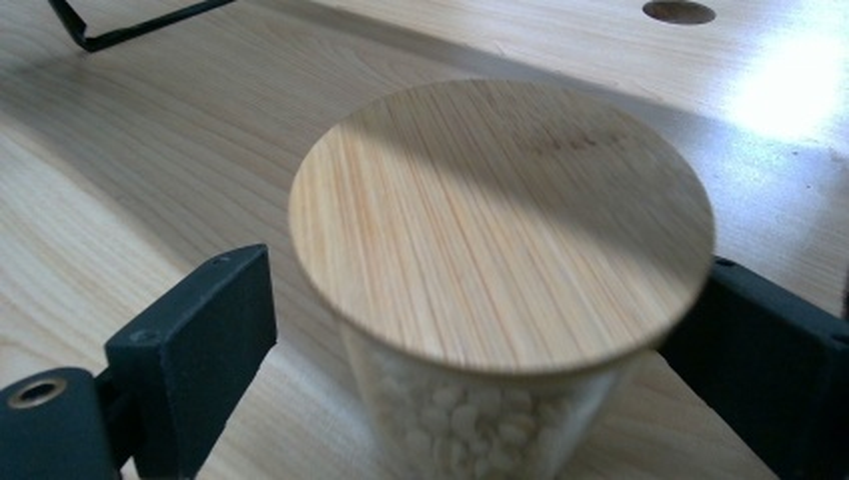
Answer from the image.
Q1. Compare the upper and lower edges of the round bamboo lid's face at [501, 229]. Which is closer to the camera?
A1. Lower

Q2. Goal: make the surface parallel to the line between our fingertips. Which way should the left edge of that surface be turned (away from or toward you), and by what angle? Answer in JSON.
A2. {"turn": "toward", "degrees": 3}

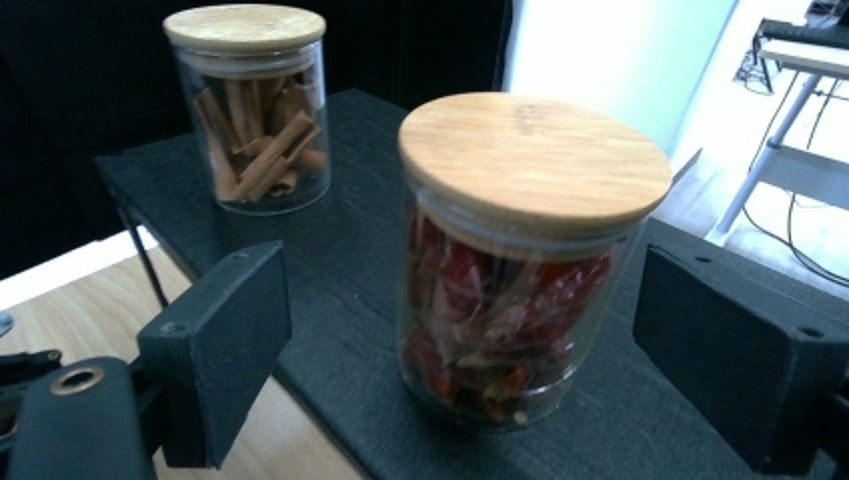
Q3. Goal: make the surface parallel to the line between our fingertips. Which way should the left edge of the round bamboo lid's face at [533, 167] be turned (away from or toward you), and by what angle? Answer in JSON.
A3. {"turn": "away", "degrees": 4}

